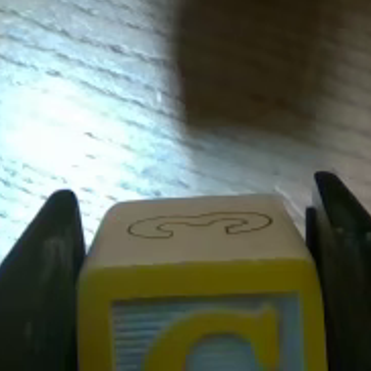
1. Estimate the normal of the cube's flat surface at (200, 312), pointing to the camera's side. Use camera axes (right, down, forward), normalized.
x=0.01, y=0.12, z=-0.99
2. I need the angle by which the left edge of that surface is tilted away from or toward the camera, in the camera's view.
Toward by 2 deg
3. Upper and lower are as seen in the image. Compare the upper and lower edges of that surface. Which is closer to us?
Upper
